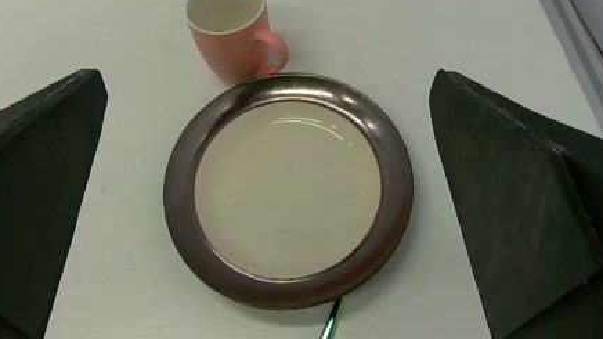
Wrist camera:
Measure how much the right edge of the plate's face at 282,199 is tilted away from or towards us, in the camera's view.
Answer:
towards us by 7 degrees
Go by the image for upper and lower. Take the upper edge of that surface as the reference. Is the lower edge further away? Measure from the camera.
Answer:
nope
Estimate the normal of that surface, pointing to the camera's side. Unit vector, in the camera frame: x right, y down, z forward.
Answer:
[-0.08, -0.44, -0.90]
